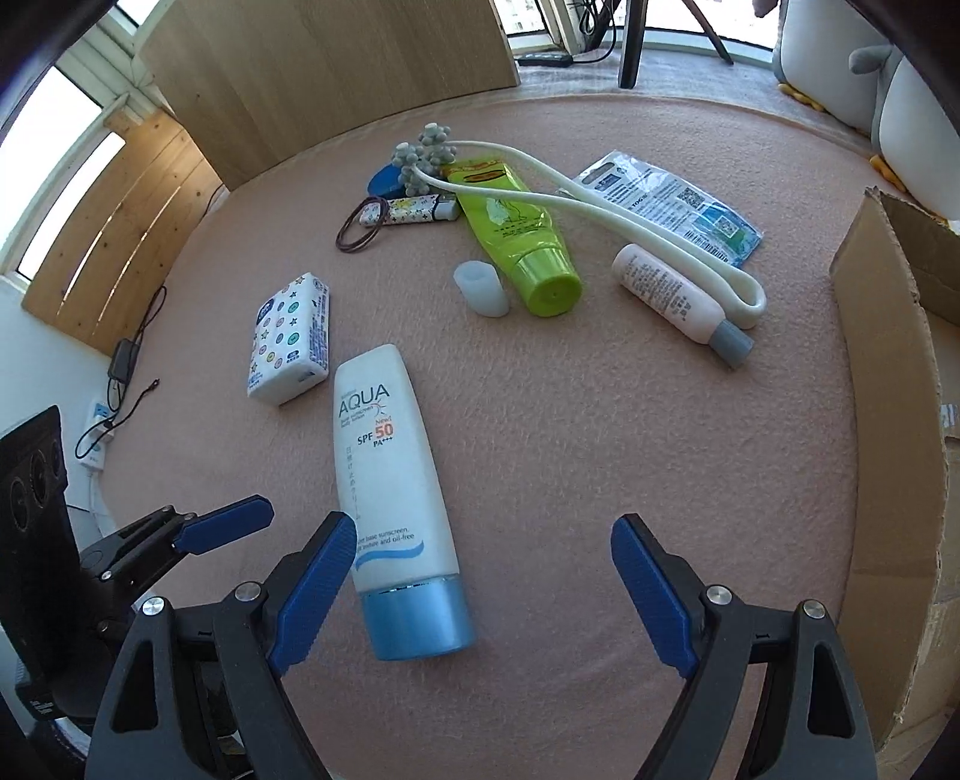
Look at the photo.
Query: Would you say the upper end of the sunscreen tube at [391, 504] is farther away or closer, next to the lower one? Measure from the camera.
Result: farther away
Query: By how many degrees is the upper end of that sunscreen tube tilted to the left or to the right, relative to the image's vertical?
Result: left by 11 deg
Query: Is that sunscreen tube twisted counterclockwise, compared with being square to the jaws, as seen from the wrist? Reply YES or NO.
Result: YES
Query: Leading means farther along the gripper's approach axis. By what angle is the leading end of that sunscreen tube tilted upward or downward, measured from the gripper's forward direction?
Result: up by 48 deg
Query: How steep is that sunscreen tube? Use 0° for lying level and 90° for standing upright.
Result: 3 deg
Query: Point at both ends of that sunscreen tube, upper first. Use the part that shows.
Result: [367, 346] and [428, 657]
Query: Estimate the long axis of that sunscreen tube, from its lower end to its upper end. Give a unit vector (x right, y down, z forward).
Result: (-0.26, -0.82, 0.50)
